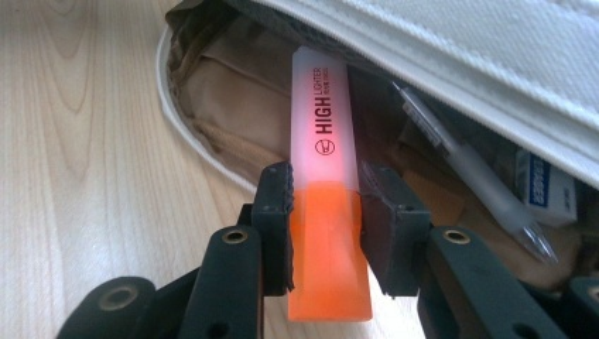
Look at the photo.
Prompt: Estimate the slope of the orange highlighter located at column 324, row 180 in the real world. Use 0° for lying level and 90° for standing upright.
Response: 1°

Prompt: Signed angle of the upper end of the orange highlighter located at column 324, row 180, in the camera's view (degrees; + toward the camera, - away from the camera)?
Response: -28

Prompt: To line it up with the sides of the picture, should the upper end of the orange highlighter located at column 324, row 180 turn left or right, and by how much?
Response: turn it 3° right

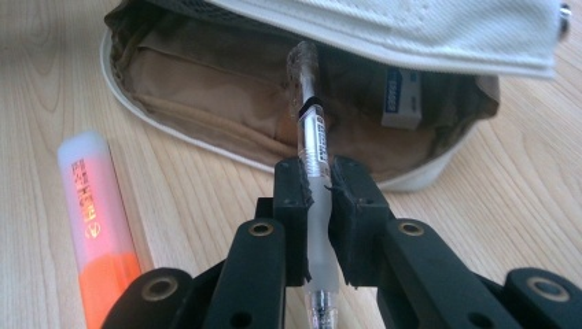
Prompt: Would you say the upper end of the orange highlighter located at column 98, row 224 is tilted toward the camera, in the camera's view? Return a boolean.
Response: false

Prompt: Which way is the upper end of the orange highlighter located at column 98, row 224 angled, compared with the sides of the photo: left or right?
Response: left

